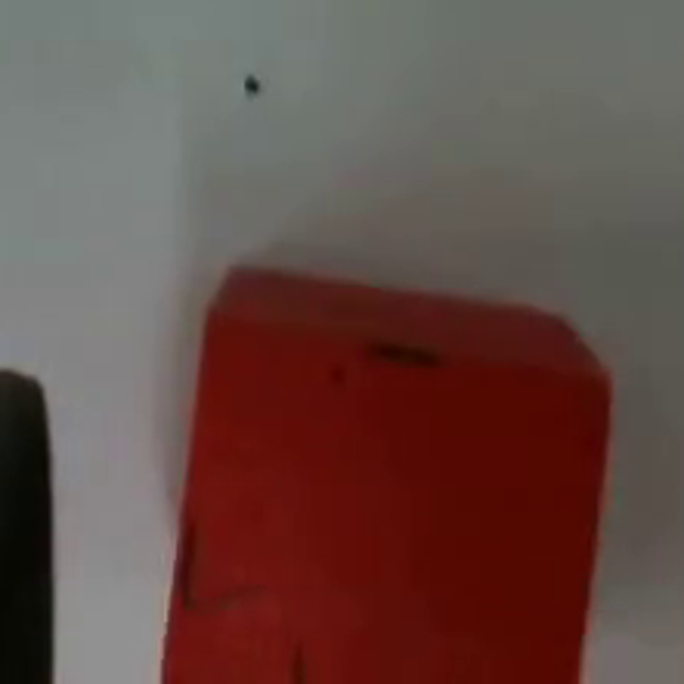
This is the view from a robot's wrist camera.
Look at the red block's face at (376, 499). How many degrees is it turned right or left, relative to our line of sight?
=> Left by 2 degrees
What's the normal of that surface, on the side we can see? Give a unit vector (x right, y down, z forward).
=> x=-0.05, y=0.07, z=-1.00
